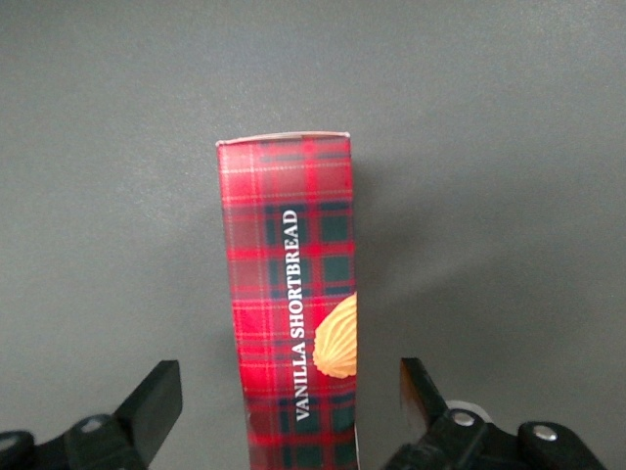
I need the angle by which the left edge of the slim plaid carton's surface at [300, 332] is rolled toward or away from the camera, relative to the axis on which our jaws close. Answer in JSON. {"direction": "toward", "degrees": 2}
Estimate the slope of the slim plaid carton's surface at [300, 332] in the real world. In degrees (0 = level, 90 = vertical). 3 degrees
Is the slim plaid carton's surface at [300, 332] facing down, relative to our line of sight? yes
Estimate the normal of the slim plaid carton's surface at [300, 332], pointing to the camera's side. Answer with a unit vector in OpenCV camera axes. x=0.04, y=0.09, z=-1.00
